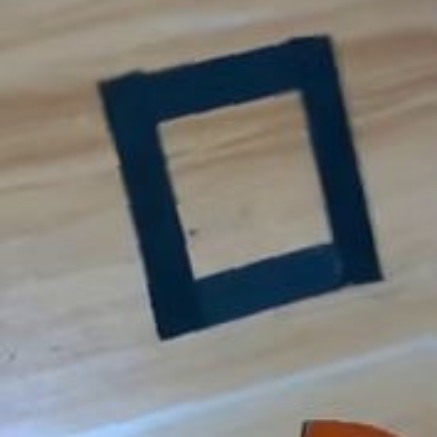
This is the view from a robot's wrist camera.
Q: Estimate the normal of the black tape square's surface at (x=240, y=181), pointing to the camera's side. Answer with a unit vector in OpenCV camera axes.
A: [0.42, -0.15, -0.89]
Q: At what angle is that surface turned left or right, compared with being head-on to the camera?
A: 27° right
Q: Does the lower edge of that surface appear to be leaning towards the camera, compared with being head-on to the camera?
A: yes
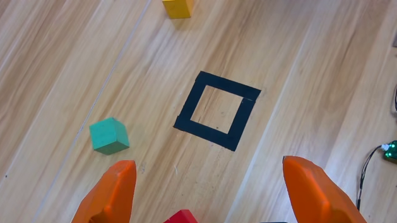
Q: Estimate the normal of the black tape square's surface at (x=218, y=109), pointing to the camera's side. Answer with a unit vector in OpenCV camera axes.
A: [-0.21, -0.37, -0.90]
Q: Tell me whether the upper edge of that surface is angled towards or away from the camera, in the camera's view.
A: away
